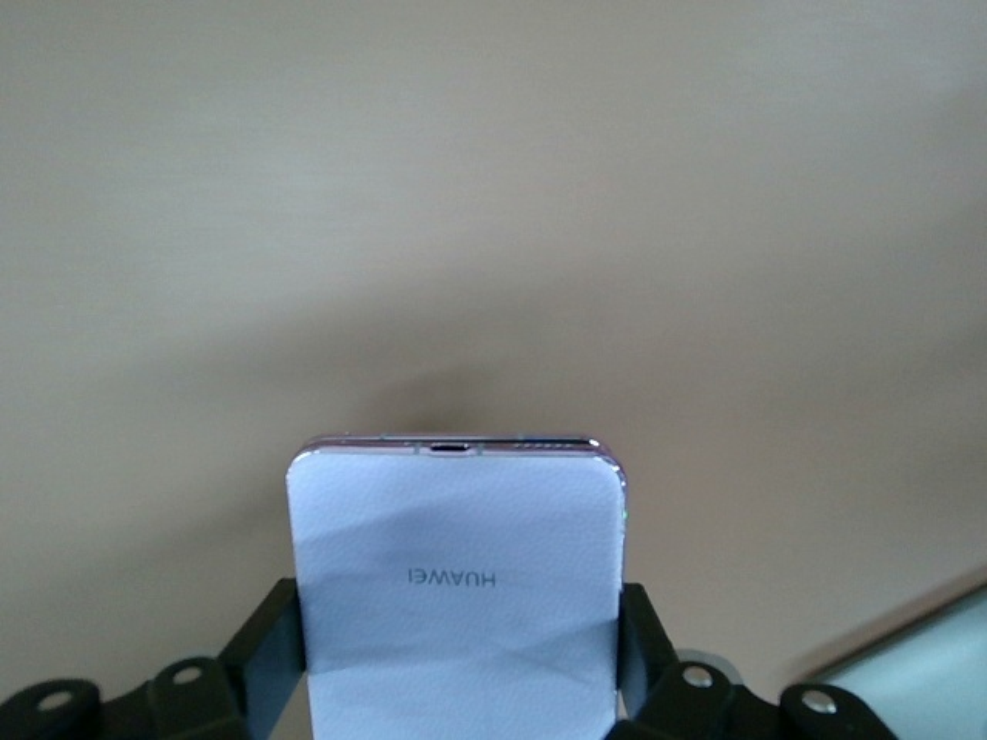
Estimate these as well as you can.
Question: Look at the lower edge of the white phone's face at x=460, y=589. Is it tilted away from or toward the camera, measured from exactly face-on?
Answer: Away.

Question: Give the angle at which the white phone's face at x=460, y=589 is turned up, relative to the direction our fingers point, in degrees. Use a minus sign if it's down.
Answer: -6

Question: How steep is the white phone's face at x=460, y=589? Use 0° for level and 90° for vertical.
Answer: 19 deg.

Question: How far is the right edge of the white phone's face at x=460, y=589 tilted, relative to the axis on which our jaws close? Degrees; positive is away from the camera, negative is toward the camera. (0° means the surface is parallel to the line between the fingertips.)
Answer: -5

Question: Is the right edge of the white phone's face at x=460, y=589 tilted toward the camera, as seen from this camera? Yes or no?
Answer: Yes.

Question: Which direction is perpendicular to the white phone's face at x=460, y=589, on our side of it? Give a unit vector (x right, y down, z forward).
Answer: x=-0.10, y=0.18, z=-0.98

